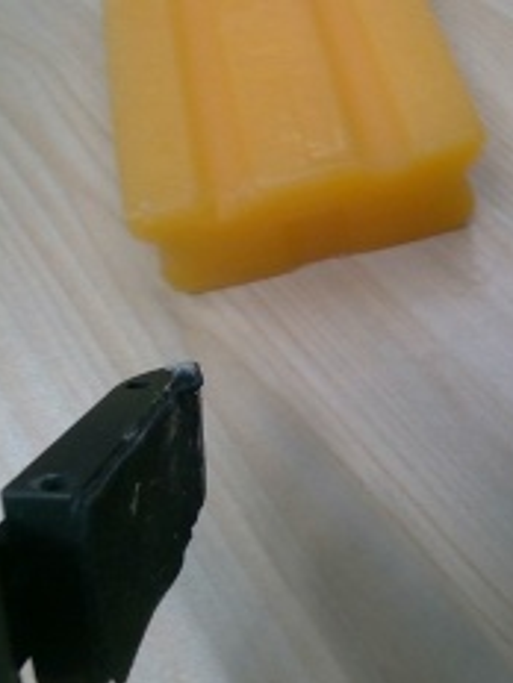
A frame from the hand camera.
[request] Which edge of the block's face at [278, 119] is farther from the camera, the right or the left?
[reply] Left
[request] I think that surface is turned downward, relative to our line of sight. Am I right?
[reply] No
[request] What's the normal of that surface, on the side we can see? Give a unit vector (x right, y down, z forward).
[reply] (-0.23, -0.43, -0.87)
